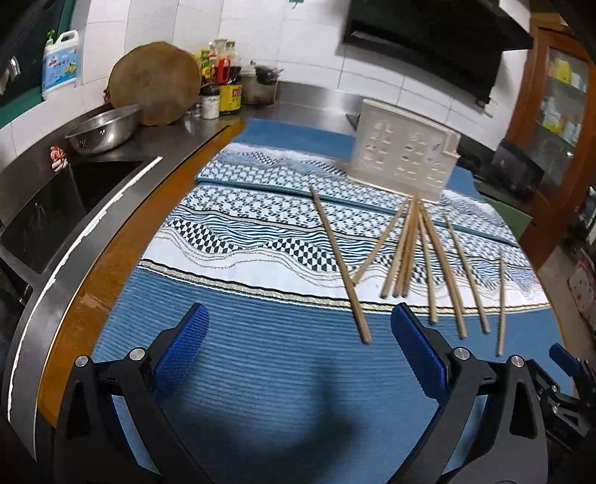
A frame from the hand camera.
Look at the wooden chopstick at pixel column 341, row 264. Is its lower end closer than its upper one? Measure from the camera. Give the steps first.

Ends: lower column 368, row 343; upper column 311, row 185
Axis, upper to lower (right, down, forward): x=0.17, y=0.72, z=-0.68
Result: yes

